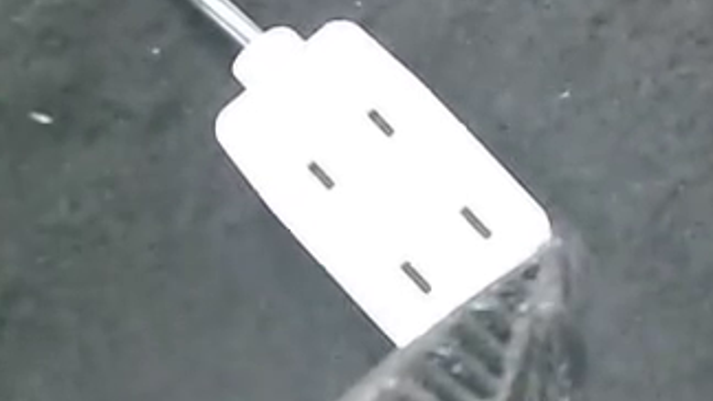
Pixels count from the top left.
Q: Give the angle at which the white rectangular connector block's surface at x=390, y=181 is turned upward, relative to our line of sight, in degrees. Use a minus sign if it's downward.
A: 11
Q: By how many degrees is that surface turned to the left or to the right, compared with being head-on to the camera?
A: left by 13 deg
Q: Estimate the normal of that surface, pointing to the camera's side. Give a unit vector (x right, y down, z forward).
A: x=-0.24, y=-0.17, z=-0.96
